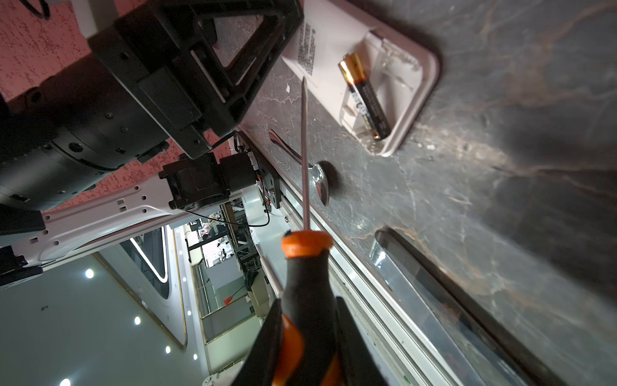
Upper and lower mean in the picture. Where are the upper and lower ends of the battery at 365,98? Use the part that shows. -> 346,54 and 383,138
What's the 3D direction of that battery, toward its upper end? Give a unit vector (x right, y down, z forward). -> (-0.50, -0.82, -0.28)
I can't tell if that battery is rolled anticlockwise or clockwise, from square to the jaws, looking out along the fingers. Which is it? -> anticlockwise
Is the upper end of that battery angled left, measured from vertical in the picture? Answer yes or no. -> yes
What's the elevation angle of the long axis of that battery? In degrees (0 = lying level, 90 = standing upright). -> 16 degrees
